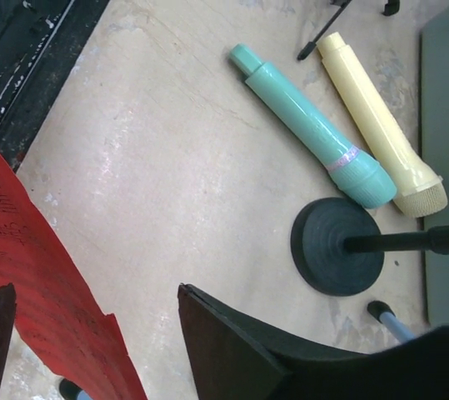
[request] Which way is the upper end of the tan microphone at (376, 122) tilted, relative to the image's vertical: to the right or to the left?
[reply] Left
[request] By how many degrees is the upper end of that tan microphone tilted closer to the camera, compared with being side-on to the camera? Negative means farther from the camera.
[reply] -3
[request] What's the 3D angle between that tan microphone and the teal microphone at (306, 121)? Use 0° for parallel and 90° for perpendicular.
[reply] 20 degrees
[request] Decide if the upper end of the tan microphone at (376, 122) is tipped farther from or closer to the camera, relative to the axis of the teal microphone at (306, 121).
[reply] Farther
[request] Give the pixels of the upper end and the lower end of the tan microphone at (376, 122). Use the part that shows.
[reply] (324, 38) and (432, 213)
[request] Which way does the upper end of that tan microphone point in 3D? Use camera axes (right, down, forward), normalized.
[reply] (-0.43, -0.90, 0.04)
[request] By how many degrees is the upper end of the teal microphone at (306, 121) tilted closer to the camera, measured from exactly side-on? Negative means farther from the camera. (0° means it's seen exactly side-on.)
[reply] 8
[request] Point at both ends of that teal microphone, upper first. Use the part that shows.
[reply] (234, 47) and (385, 203)
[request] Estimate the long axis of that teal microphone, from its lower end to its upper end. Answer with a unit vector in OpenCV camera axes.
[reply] (-0.66, -0.74, -0.15)
